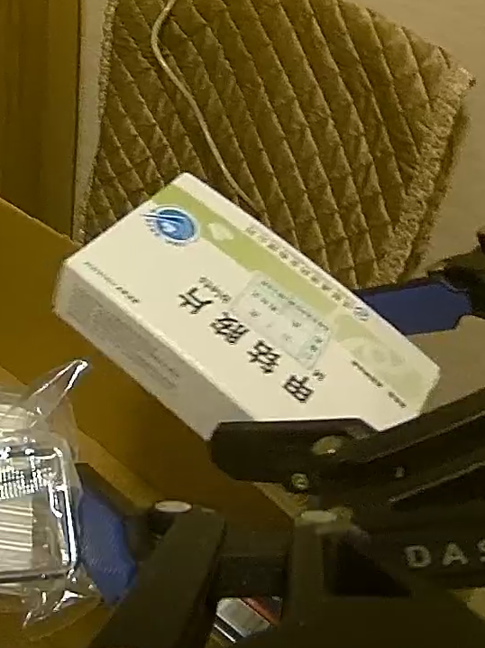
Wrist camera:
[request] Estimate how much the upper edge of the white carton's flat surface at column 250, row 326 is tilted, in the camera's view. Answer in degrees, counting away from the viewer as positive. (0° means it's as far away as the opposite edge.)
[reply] 39
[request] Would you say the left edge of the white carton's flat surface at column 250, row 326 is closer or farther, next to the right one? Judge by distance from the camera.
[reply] closer
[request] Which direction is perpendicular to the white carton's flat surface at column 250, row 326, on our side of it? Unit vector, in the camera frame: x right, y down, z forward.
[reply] x=0.35, y=-0.59, z=-0.73
